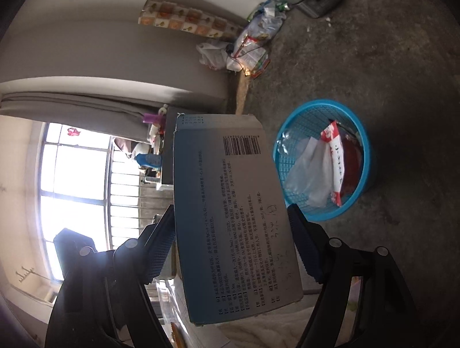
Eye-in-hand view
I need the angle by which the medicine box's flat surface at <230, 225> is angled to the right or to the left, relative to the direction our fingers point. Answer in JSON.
{"direction": "right", "degrees": 12}
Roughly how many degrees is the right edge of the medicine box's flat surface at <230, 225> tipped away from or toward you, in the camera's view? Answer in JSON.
{"direction": "away", "degrees": 7}
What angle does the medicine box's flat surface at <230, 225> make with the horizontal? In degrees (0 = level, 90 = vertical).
70°
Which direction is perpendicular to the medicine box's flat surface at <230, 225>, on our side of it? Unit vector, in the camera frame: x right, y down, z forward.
(0.13, -0.39, -0.91)
